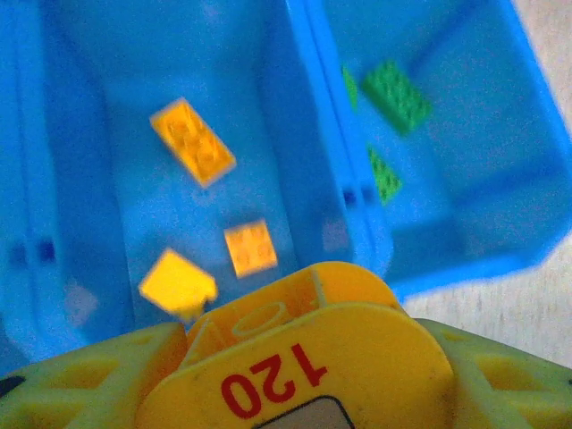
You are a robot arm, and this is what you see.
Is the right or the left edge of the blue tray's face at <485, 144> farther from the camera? left
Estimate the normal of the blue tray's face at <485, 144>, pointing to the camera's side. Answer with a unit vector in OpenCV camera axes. x=-0.96, y=0.12, z=-0.25
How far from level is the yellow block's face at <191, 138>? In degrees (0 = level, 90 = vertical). 4°
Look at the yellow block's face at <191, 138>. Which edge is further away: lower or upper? upper
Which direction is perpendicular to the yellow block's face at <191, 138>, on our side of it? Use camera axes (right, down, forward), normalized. x=0.24, y=-0.18, z=-0.95
